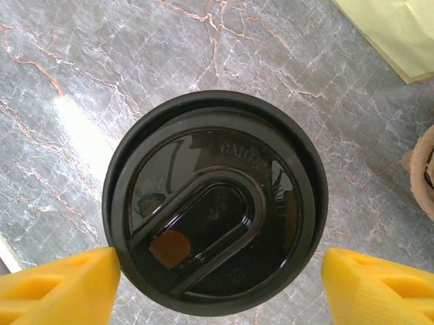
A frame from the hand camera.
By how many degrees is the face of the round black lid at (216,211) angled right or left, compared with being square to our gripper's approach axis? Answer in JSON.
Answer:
{"direction": "none", "degrees": 0}
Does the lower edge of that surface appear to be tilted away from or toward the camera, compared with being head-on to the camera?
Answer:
away
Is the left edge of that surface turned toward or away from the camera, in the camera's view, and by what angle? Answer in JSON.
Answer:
{"direction": "away", "degrees": 1}
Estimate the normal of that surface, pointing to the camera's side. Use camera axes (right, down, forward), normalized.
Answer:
x=-0.01, y=0.13, z=-0.99
